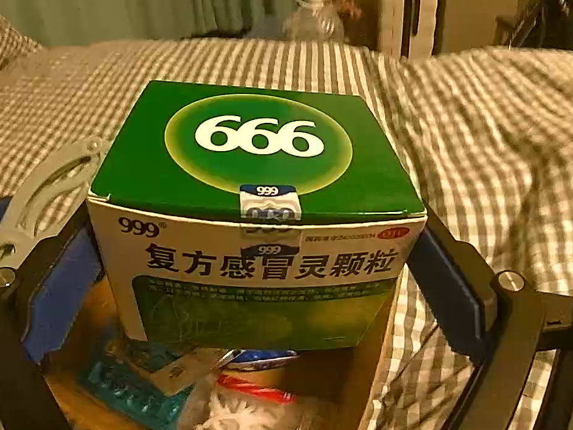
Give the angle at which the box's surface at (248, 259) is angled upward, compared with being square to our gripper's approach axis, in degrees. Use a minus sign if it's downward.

-9

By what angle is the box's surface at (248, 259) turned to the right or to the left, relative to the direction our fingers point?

to the right by 1 deg

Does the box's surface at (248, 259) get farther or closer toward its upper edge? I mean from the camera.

closer

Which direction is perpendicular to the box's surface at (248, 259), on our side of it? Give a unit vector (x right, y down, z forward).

(0.09, 0.67, -0.73)

